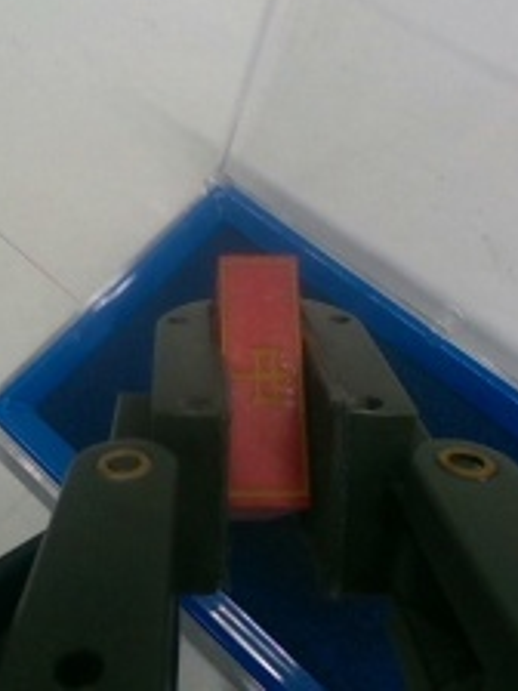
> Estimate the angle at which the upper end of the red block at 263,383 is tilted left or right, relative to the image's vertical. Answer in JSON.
{"direction": "left", "degrees": 3}
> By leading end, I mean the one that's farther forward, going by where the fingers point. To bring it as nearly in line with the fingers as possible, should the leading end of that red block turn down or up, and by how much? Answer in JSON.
{"turn": "down", "degrees": 49}
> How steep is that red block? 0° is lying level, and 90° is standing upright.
1°.
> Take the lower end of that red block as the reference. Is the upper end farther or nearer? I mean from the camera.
Farther.
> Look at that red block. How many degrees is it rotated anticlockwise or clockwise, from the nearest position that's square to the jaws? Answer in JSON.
{"direction": "anticlockwise", "degrees": 1}
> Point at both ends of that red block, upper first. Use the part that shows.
256,255 and 269,516
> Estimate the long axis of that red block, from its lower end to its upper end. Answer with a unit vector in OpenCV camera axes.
[-0.04, -0.93, 0.35]
